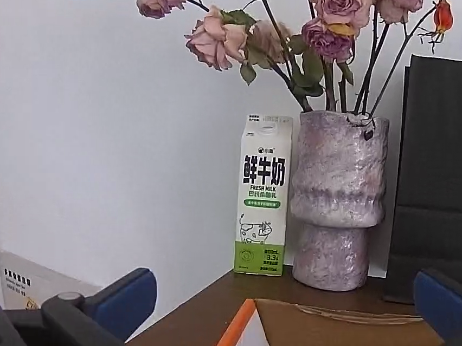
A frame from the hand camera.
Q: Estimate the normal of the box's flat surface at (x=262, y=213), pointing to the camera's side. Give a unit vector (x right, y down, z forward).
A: [-0.17, 0.06, -0.98]
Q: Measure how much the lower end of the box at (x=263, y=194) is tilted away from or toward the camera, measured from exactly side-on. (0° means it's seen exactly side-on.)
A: 7° away from the camera
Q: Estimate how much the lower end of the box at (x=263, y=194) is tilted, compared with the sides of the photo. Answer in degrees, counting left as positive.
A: 4
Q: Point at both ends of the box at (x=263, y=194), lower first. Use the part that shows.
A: (x=257, y=274) and (x=269, y=115)
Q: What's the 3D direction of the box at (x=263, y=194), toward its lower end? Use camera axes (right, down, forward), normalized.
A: [-0.07, 1.00, 0.07]
